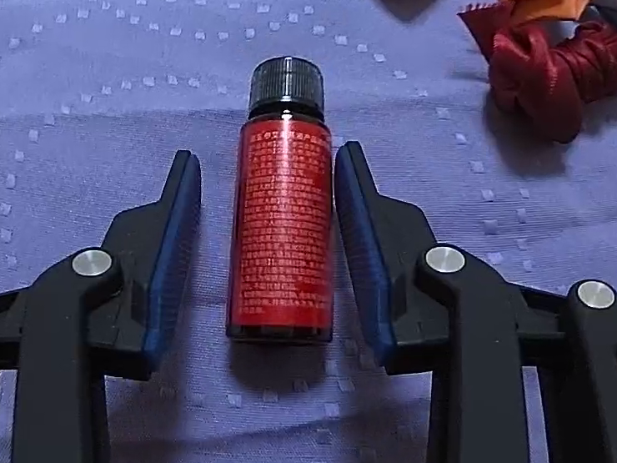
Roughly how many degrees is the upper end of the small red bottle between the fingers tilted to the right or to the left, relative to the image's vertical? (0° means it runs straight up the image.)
1 degree right
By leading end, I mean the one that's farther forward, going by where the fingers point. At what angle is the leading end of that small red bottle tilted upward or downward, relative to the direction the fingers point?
35 degrees up
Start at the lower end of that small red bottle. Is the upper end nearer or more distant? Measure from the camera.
More distant
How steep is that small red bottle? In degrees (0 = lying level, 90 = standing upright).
0 degrees
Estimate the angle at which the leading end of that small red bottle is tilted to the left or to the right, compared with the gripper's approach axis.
2 degrees right
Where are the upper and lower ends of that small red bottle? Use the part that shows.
(x=282, y=57) and (x=280, y=343)
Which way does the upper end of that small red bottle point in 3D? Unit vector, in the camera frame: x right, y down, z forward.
(-0.02, -0.95, 0.31)
